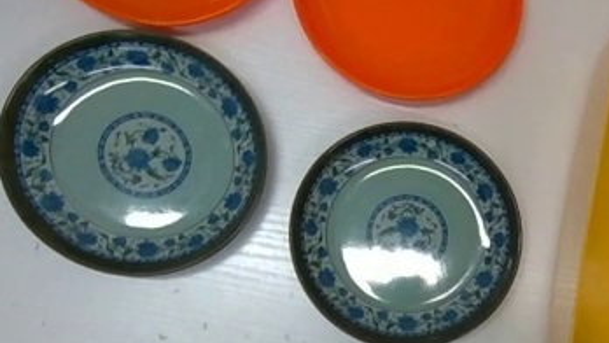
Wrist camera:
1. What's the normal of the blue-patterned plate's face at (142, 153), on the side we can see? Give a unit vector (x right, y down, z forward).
[-0.12, -0.15, -0.98]
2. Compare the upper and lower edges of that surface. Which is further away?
upper
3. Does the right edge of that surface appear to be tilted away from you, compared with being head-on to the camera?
no
